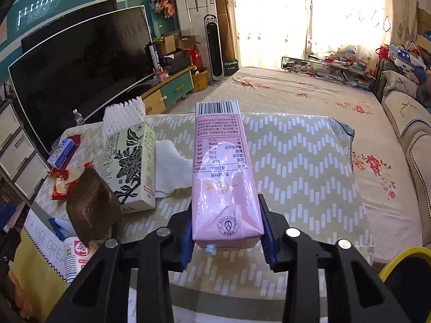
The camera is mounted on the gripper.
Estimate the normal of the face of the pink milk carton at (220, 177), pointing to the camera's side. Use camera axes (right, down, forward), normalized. [-0.06, -0.59, -0.80]
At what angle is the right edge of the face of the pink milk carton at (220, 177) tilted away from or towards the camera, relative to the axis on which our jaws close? 1° towards
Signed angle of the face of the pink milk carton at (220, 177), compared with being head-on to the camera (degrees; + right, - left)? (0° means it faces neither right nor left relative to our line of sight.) -3
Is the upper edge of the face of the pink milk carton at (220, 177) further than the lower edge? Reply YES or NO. YES
